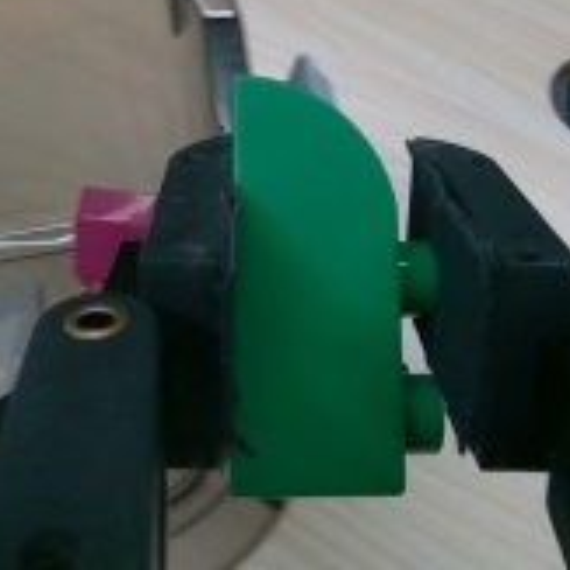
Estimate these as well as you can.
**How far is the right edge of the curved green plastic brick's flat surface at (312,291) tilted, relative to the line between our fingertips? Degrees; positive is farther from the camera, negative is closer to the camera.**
1

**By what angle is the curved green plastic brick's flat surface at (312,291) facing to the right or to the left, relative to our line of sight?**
5 degrees right

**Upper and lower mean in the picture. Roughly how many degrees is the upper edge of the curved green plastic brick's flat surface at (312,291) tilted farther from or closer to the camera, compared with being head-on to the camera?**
7 degrees farther

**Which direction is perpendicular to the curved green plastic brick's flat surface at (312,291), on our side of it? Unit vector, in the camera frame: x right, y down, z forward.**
x=0.05, y=-0.13, z=-0.99

